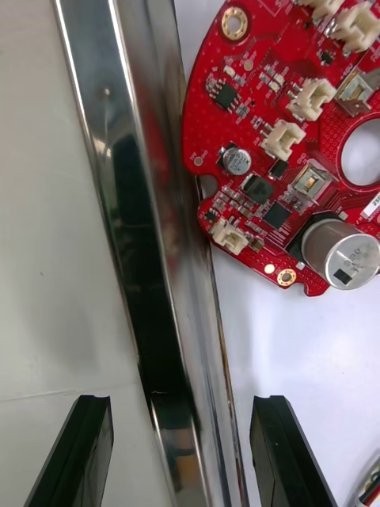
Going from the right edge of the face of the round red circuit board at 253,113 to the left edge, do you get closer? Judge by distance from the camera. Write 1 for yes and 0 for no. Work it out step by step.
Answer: Normal (right, down, forward): [0.12, 0.39, -0.91]
Result: 1
